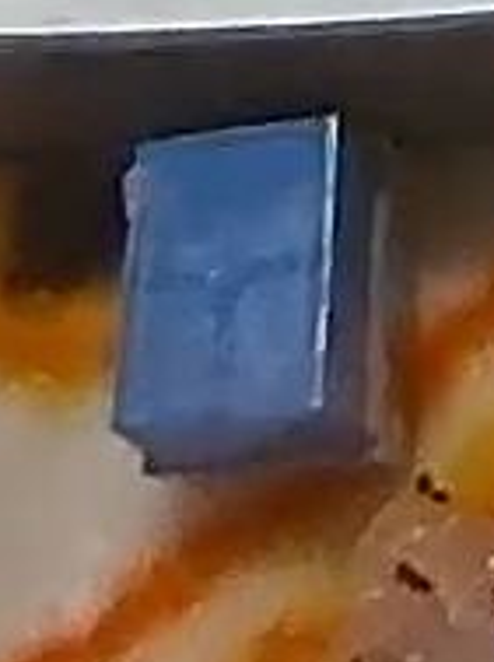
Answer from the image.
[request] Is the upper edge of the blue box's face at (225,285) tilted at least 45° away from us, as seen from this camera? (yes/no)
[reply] No
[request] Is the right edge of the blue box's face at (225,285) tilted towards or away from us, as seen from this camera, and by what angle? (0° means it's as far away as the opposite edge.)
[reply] 25° towards us
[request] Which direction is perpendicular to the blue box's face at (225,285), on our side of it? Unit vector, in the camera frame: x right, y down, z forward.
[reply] x=-0.39, y=-0.32, z=-0.86
